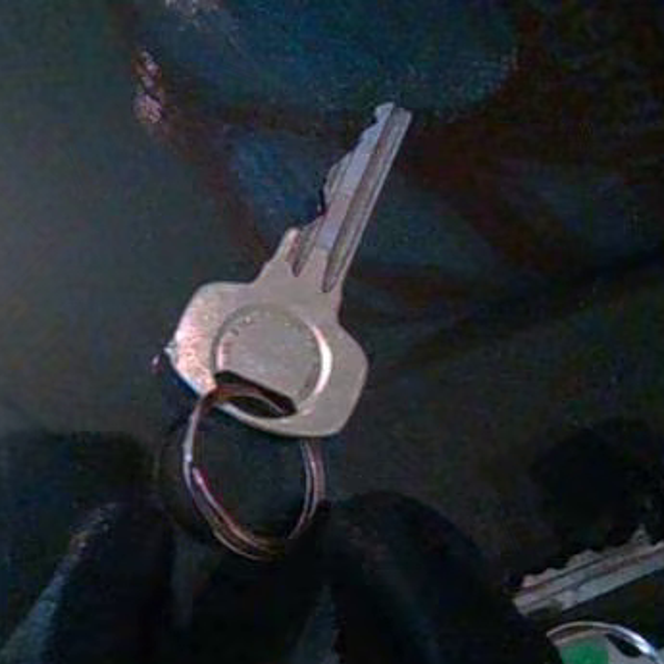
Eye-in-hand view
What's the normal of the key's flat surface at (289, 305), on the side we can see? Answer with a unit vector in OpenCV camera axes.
(0.32, -0.29, -0.90)
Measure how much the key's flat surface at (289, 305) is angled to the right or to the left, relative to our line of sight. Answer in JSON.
{"direction": "right", "degrees": 17}
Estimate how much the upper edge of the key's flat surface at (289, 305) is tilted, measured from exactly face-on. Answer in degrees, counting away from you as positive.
20
